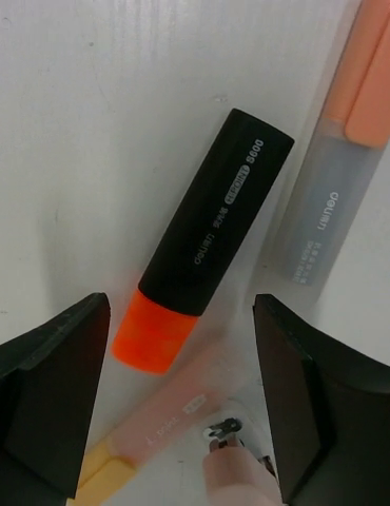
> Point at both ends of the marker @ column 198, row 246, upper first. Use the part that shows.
column 265, row 123 and column 133, row 367
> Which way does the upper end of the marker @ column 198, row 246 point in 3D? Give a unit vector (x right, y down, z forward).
x=0.46, y=-0.84, z=-0.28
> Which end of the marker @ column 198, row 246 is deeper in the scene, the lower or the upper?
Lower.
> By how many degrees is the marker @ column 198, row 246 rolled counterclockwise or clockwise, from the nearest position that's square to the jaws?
32 deg clockwise.
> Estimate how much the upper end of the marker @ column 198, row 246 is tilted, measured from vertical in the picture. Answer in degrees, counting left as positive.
-28
